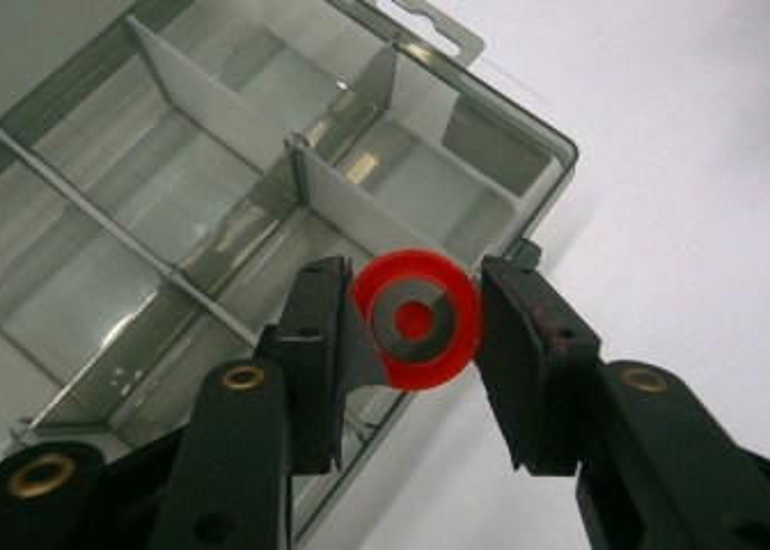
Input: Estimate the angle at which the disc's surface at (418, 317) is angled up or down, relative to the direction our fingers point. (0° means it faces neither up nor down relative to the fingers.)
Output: 20 degrees up
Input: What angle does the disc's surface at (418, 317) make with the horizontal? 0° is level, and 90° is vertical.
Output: 13 degrees
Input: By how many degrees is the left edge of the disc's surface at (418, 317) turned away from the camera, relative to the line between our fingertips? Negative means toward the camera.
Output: 0
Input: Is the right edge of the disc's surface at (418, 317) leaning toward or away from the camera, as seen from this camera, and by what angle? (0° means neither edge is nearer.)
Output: 6 degrees away from the camera
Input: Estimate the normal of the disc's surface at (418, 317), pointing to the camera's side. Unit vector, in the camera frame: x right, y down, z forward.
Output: (0.04, -0.05, -1.00)
